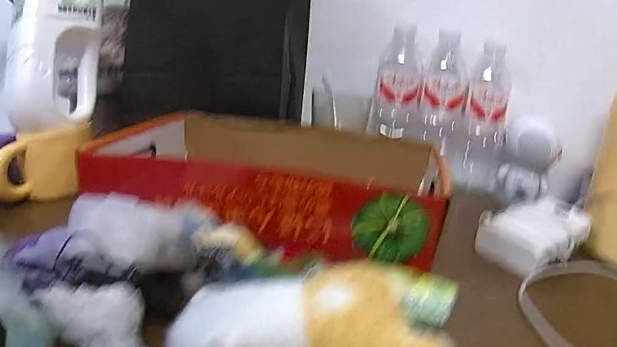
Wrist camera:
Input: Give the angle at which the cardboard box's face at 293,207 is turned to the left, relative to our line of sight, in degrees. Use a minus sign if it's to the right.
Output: 16
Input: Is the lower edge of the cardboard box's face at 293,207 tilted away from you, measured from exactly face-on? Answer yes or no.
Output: Yes.
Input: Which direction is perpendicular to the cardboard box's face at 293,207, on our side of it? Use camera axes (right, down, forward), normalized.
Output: [-0.23, 0.29, -0.93]
